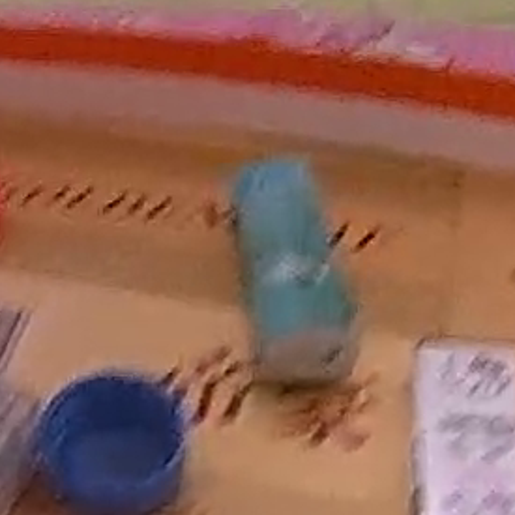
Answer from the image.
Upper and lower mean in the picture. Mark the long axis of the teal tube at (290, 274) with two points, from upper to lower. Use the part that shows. (266, 158) and (312, 390)
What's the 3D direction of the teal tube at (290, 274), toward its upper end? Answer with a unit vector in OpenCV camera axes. [-0.09, -0.57, 0.82]
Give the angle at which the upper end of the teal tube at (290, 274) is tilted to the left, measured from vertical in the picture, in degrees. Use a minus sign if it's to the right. 11
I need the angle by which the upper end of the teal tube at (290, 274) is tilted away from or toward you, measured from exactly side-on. 55 degrees away from me.
